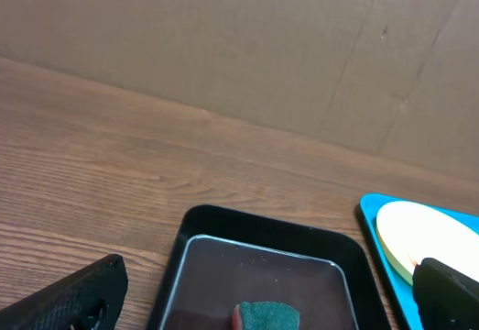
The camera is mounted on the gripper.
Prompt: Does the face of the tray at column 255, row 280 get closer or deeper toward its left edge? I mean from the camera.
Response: closer

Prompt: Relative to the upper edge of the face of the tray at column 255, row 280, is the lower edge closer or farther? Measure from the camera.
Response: closer

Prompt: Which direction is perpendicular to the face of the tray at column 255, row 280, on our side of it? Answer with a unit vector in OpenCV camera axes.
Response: [0.23, -0.82, -0.53]

